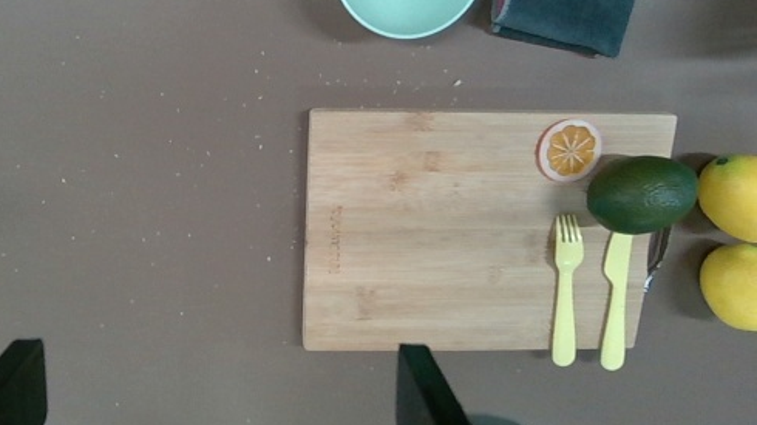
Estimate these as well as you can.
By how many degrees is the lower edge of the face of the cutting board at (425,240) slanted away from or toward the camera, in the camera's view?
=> 25° away.
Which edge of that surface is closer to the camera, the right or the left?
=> Left.
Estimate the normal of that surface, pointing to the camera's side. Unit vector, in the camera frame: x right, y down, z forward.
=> x=0.18, y=0.36, z=-0.91
